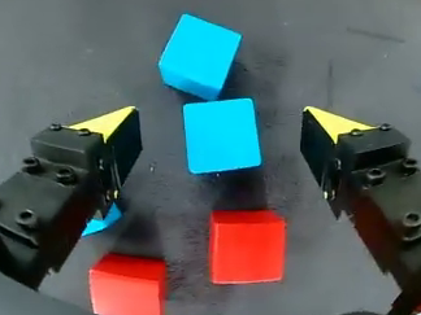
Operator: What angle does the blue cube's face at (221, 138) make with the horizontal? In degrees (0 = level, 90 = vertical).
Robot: 1 deg.
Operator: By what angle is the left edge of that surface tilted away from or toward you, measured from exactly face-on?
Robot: 4 deg toward.
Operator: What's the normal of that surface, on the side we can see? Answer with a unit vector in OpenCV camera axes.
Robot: [0.03, 0.00, -1.00]
